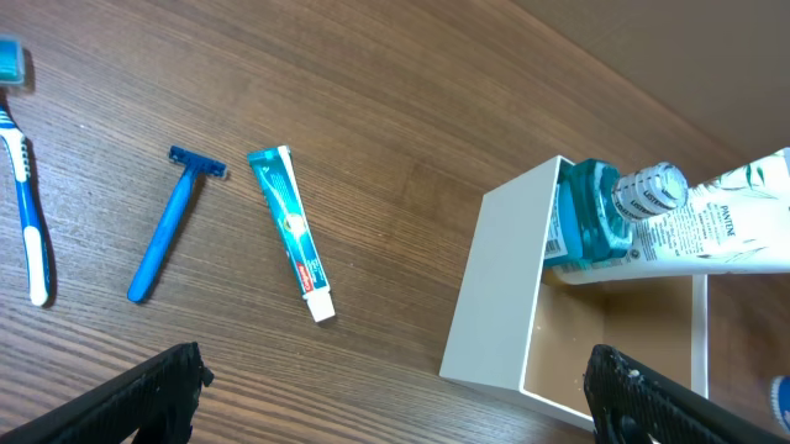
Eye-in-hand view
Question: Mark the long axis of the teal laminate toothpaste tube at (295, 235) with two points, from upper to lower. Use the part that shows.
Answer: (264, 149) and (326, 319)

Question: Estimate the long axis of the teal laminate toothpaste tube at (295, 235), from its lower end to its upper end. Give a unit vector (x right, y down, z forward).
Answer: (-0.38, -0.91, 0.19)

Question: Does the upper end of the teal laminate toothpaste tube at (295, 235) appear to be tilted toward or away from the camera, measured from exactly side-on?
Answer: Away

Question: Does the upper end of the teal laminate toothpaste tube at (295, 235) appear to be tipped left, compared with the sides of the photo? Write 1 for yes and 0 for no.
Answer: 1

